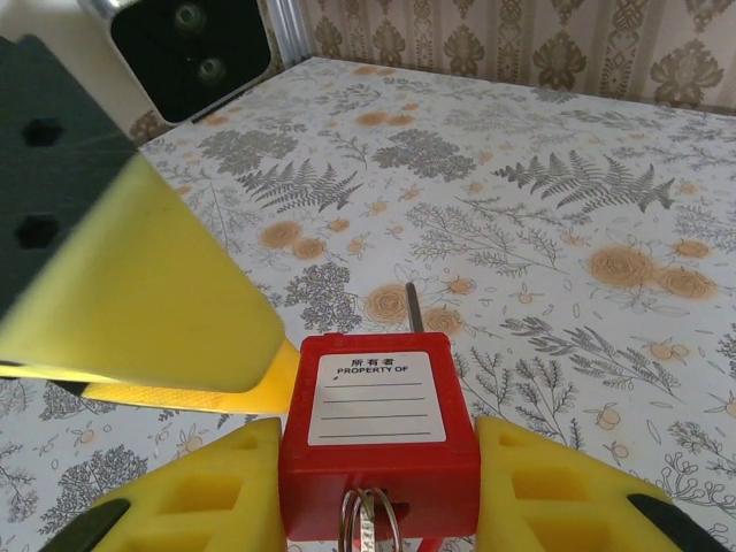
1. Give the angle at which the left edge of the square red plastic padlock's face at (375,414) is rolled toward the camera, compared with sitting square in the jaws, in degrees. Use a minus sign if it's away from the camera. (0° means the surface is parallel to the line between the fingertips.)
-1
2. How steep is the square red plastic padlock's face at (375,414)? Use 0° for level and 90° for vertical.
19°
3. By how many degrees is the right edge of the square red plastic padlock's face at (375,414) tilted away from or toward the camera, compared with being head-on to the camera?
2° toward the camera
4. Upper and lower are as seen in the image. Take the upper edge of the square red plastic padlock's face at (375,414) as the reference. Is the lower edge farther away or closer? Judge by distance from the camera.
closer
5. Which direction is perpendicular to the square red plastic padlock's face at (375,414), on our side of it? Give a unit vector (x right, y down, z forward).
x=-0.04, y=-0.90, z=-0.44
